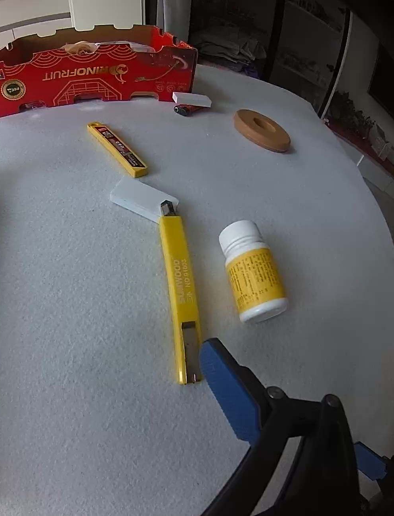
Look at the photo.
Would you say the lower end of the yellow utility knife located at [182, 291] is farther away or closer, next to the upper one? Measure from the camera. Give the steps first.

Ends: lower [188, 383]; upper [167, 200]
Axis, upper to lower (right, down, forward): x=0.16, y=0.91, z=-0.38
Result: closer

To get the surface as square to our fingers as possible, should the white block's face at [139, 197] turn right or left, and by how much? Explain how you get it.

Normal (right, down, forward): x=0.23, y=-0.39, z=-0.89
Fingers: x=-0.40, y=-0.21, z=0.89
Result: turn it right by 11°

